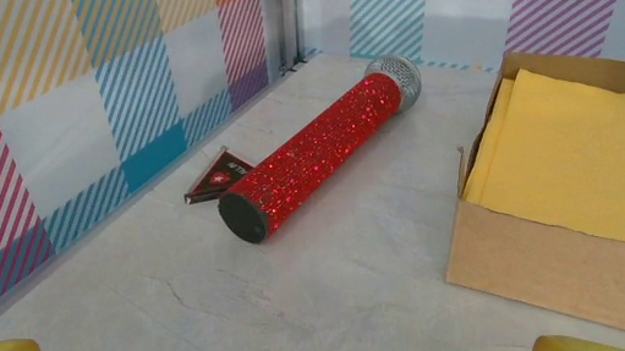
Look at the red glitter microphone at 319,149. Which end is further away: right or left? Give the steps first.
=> Ends: right 413,63; left 230,230
Axis, left to right (right, down, forward): x=0.54, y=-0.52, z=0.66
Result: right
